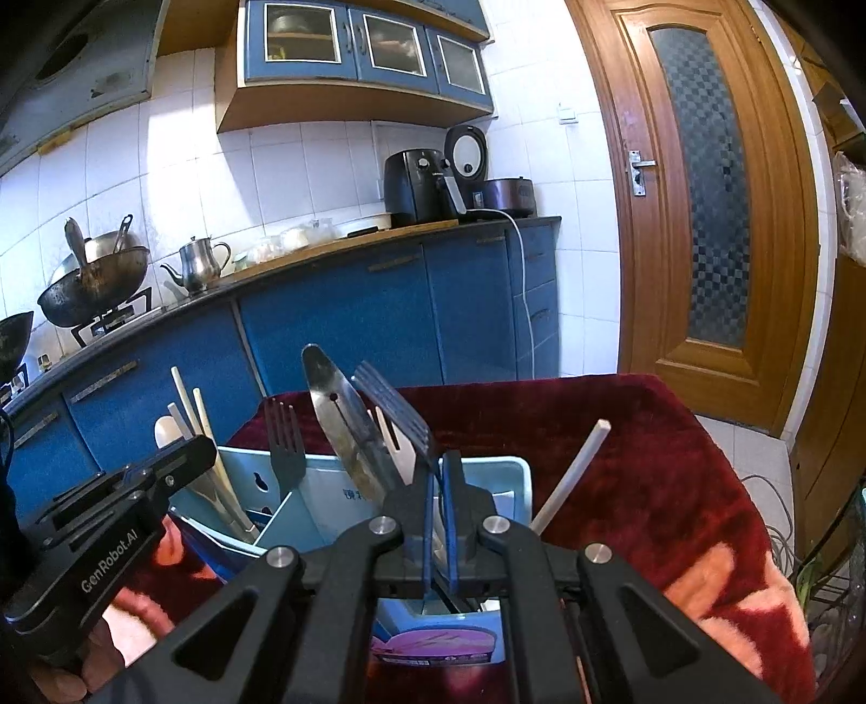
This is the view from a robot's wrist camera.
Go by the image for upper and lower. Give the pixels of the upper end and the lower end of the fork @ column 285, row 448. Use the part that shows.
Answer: column 277, row 397 and column 296, row 498
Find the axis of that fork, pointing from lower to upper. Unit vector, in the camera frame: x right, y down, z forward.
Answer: [0.03, -0.97, -0.24]
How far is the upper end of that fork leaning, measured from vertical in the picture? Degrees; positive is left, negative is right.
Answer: 11
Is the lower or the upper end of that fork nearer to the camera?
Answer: the upper end
